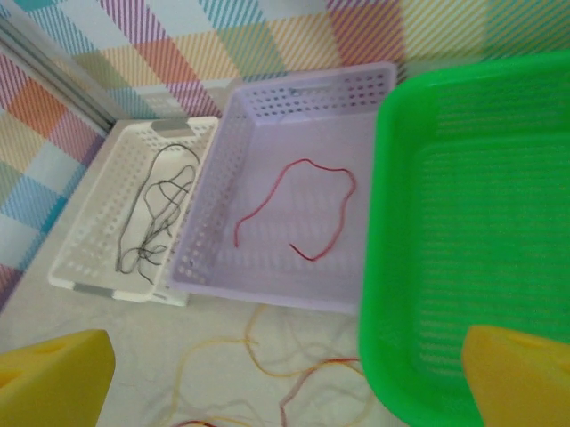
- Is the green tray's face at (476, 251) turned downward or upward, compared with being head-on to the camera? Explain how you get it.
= Normal (right, down, forward): [-0.35, -0.46, -0.82]
Result: Up.
